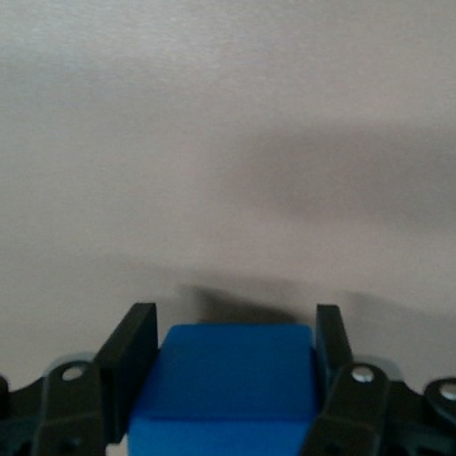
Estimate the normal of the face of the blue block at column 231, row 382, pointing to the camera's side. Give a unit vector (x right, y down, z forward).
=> [-0.02, -0.96, -0.27]
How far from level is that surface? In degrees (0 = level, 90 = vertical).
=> 90°
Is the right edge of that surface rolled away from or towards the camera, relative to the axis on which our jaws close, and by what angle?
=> 0°
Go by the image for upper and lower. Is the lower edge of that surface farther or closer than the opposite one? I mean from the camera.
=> Closer
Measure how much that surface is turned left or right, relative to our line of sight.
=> 3° left
